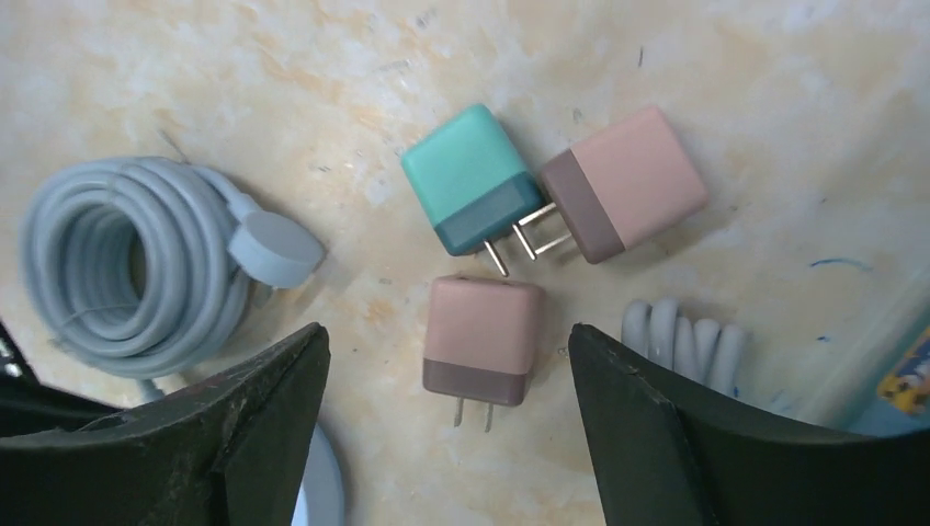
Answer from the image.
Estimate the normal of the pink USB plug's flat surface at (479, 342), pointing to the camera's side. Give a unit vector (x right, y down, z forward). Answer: (-0.27, -0.04, -0.96)
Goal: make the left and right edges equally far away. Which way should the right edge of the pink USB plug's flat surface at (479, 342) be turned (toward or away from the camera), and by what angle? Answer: Turn it 14 degrees away from the camera
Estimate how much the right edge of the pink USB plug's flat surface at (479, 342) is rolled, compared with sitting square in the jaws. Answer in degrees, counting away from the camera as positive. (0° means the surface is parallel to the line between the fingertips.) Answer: -16
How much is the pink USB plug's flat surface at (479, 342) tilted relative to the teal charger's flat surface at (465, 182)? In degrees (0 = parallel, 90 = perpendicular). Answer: 5 degrees
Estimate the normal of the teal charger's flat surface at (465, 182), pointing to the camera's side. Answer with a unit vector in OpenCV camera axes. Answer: (-0.30, 0.03, -0.95)
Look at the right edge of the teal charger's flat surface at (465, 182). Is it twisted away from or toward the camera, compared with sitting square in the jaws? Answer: Toward
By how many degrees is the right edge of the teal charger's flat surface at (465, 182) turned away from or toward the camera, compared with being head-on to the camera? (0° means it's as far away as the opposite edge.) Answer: 17 degrees toward
